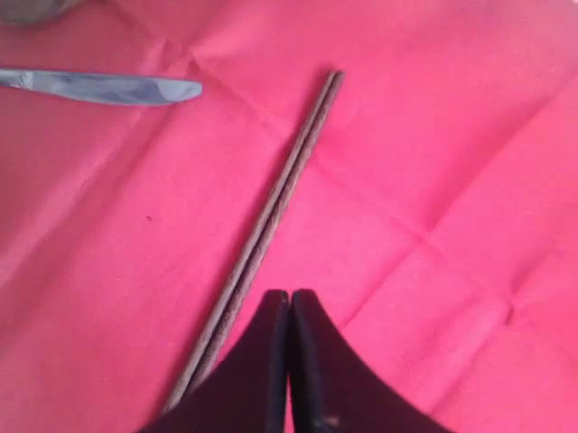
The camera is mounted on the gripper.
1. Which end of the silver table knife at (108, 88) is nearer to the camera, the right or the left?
right
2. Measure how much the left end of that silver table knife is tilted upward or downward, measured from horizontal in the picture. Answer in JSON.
{"direction": "up", "degrees": 5}
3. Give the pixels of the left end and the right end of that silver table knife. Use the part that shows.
(0, 79) and (201, 96)
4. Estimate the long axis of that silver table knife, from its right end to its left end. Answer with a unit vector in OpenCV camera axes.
x=-0.98, y=-0.12, z=0.14
